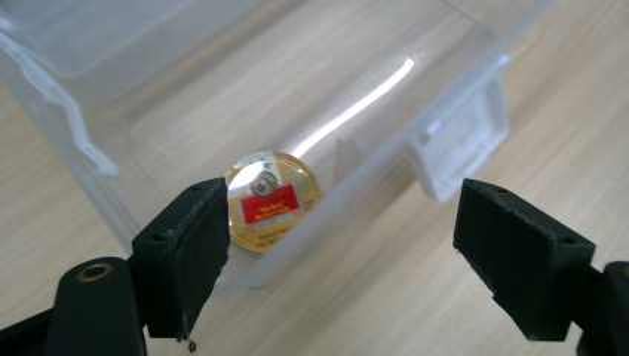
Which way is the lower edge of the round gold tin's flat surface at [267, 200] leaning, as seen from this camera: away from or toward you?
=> toward me
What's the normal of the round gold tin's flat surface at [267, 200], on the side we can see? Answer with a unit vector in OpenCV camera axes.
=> [0.02, -0.32, -0.95]
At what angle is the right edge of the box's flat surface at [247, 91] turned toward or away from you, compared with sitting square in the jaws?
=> 1° toward me
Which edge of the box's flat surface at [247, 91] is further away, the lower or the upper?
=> the upper edge
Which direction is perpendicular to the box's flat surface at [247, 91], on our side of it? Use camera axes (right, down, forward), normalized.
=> [-0.02, -0.33, -0.94]
